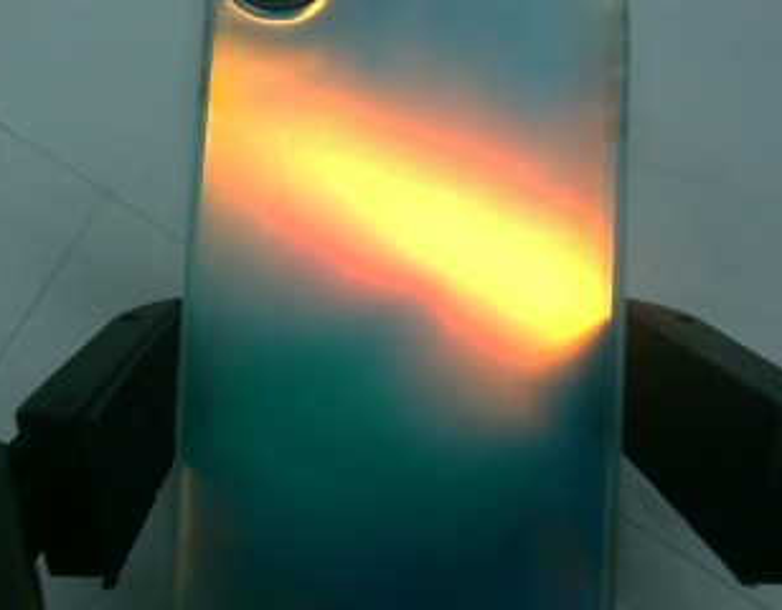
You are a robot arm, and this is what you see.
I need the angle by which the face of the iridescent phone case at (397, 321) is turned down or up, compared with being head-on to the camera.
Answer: 2° up
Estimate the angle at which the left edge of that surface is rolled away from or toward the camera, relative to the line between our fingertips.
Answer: 1° away
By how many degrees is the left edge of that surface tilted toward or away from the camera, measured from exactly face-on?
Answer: 5° toward
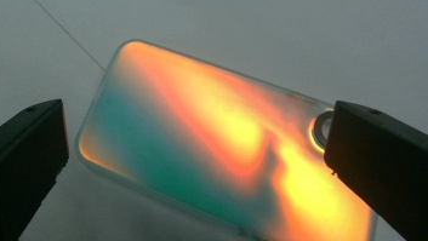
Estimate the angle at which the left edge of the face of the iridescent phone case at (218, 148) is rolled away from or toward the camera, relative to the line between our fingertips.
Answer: 6° away
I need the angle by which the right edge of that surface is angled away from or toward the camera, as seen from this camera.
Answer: 5° away
